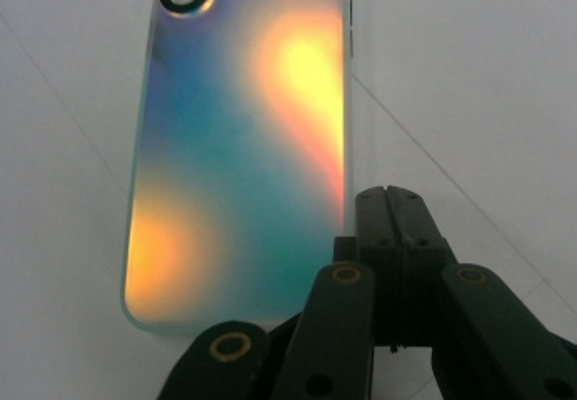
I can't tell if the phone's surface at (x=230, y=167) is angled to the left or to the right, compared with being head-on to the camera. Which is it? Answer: to the left
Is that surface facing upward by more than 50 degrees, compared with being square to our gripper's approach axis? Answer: no
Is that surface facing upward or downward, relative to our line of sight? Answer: upward
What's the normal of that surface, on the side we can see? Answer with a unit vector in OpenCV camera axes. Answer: (-0.22, -0.19, -0.96)
